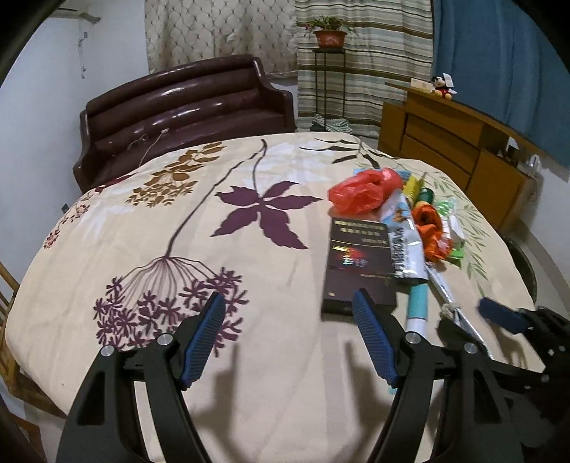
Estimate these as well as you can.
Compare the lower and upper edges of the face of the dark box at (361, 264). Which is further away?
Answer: Upper.
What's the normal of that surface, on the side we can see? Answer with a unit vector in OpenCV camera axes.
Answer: x=-0.04, y=-0.73, z=-0.68
